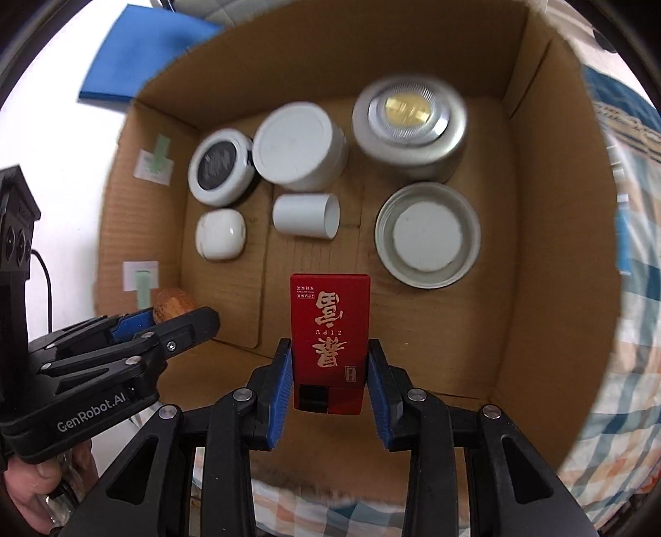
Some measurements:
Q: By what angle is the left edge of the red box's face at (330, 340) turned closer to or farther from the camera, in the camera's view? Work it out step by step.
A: Normal (right, down, forward): (-0.14, 0.07, -0.99)
Result: 9° farther from the camera.
